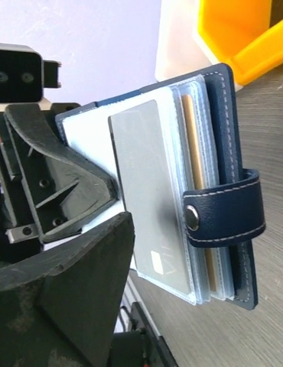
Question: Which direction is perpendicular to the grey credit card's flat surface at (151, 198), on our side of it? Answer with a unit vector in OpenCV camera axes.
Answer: (-0.86, 0.20, -0.47)

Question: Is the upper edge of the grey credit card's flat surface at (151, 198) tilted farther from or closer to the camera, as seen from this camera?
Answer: Closer.

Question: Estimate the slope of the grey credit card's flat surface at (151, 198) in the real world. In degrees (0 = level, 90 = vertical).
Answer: 21 degrees.

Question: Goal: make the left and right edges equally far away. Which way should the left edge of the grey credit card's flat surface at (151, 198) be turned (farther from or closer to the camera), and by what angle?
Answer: Turn it closer to the camera by 60 degrees.

